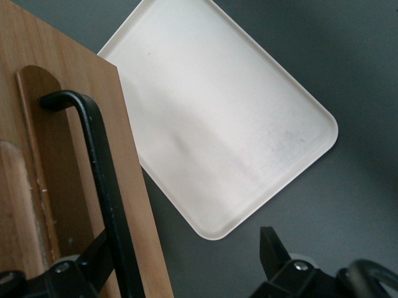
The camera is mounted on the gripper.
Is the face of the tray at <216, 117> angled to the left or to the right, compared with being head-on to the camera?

To the left

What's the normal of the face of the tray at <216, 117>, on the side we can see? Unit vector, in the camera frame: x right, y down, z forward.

[-0.25, 0.02, -0.97]

